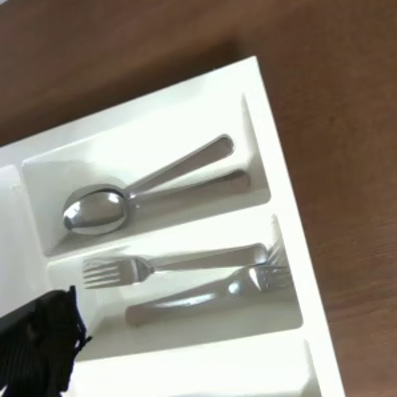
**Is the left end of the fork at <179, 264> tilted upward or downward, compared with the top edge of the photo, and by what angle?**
Downward by 7°

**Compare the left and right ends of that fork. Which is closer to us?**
The right end

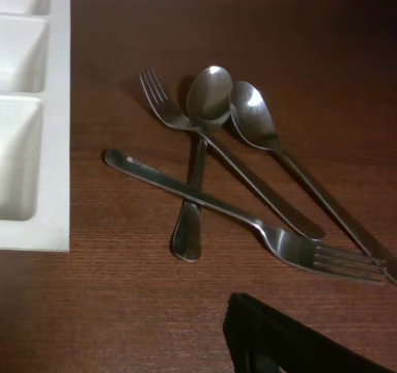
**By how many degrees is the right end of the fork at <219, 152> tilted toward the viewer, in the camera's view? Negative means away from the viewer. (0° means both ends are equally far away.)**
13

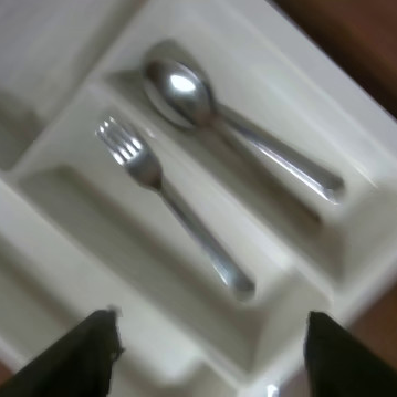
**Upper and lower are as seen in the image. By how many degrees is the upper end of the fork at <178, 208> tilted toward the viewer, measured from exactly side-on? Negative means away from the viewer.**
6

